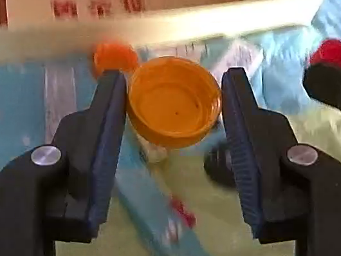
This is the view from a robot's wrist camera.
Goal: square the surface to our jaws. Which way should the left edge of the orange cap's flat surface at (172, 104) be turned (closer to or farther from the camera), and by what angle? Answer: Turn it 11° farther from the camera.
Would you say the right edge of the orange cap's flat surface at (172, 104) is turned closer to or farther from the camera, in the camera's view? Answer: Farther from the camera.
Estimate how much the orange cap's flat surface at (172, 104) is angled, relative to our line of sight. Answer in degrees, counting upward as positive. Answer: 23
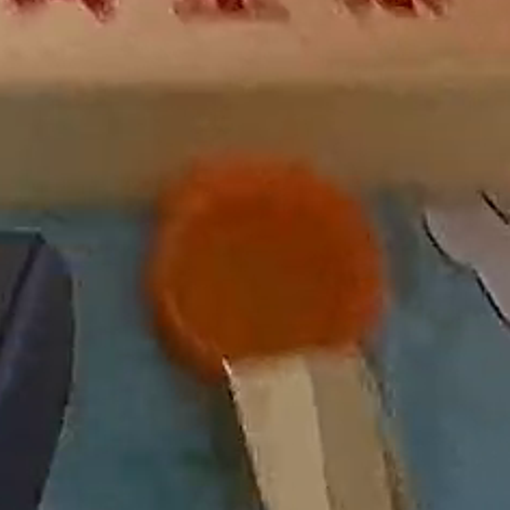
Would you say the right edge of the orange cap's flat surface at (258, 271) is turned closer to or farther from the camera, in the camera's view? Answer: Farther from the camera.
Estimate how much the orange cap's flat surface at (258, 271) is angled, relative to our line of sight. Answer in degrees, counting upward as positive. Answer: 20
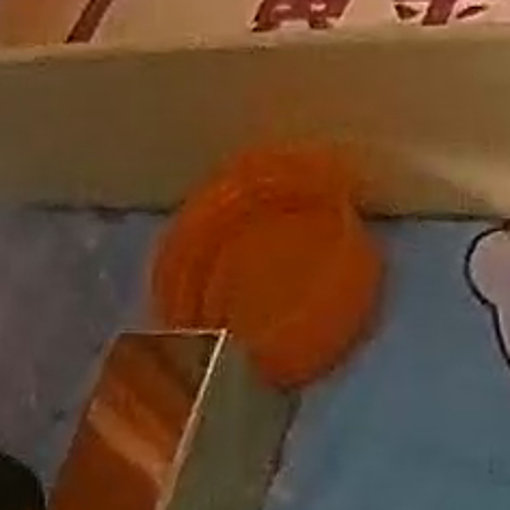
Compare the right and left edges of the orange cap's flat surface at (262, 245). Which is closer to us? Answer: The right edge.
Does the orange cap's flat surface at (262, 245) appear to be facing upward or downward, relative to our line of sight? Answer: Upward.
